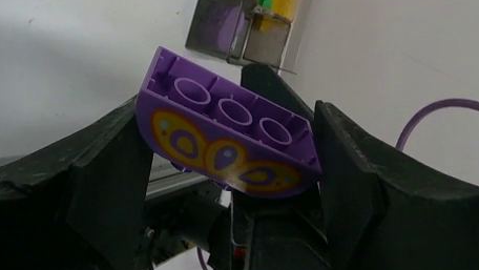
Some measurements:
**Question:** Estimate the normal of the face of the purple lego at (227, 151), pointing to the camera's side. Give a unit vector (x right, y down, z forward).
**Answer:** [-0.03, 0.59, -0.81]

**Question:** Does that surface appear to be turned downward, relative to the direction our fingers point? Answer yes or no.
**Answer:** no

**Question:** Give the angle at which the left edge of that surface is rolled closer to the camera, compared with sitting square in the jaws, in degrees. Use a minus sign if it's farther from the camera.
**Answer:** 0

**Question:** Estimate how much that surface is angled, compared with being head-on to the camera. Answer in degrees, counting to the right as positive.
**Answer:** -4

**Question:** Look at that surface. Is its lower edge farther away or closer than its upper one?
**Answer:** farther away

